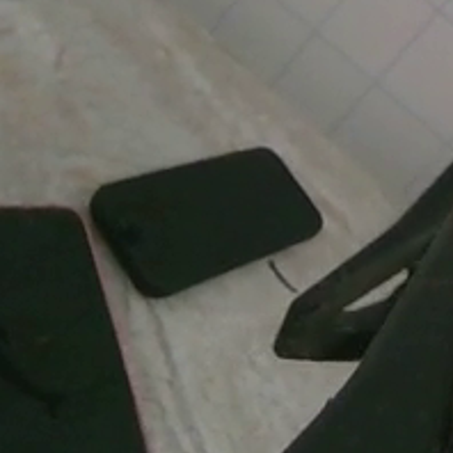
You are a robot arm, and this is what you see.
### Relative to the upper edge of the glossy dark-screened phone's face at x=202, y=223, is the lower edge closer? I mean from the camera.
yes

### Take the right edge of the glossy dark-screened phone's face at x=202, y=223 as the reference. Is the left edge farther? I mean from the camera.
no

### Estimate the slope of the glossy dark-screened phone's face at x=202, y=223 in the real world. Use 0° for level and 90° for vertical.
2°

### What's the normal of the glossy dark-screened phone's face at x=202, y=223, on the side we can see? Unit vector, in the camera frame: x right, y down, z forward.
[0.50, -0.57, -0.65]

